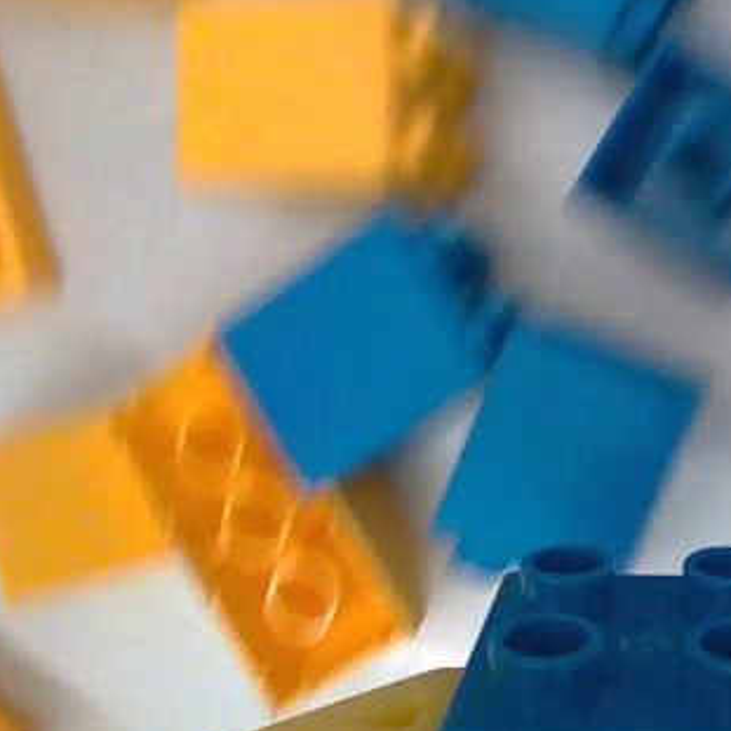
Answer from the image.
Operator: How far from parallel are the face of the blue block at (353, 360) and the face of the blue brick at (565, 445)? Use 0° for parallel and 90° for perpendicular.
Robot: 0 degrees
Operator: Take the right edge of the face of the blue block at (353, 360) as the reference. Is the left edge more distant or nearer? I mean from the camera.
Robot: more distant
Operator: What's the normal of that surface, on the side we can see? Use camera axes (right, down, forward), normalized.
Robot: x=-0.44, y=0.04, z=-0.90
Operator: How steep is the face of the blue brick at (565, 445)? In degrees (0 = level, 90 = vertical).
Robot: 1 degree
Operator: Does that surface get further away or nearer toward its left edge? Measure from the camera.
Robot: further away
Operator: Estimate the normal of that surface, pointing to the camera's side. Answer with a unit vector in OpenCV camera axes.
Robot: x=-0.44, y=0.04, z=-0.90
